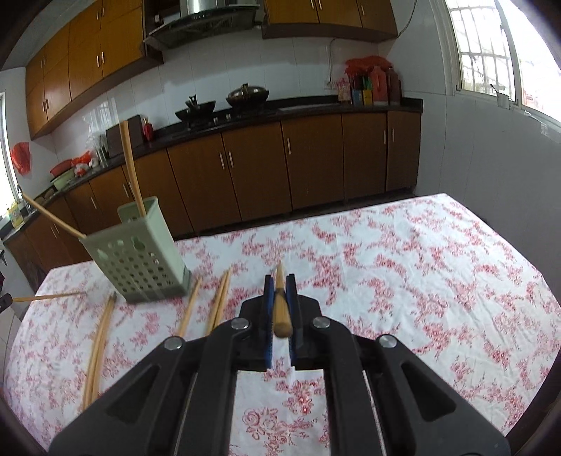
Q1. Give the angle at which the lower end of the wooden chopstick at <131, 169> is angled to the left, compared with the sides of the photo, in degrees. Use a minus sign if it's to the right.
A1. -12

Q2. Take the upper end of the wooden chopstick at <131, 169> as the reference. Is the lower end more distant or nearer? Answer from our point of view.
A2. More distant

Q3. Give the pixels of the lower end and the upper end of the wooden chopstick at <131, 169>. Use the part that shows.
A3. <143, 217> and <123, 120>

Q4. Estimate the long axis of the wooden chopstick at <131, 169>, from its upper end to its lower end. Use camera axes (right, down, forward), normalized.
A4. [-0.27, 0.60, 0.75]

